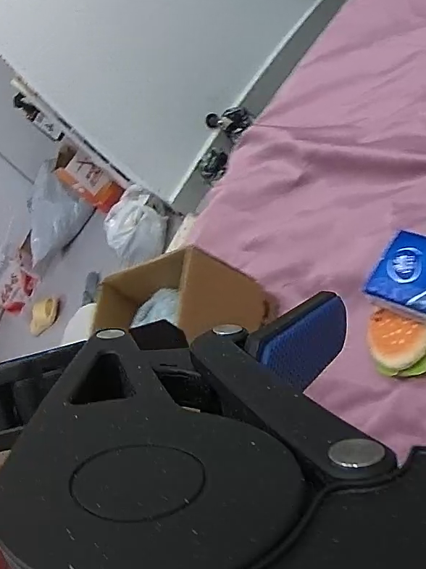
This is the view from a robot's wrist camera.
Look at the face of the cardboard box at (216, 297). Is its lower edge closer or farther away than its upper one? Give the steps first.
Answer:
Normal (right, down, forward): (0.57, -0.25, -0.78)
Result: Closer
